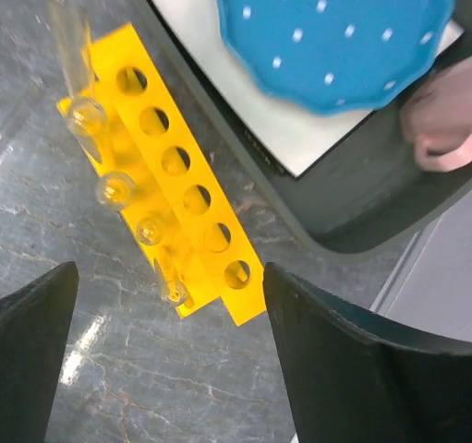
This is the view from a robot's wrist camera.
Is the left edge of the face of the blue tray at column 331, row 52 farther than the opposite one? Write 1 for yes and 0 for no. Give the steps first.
Normal (right, down, forward): [0.20, -0.02, -0.98]
Result: 0

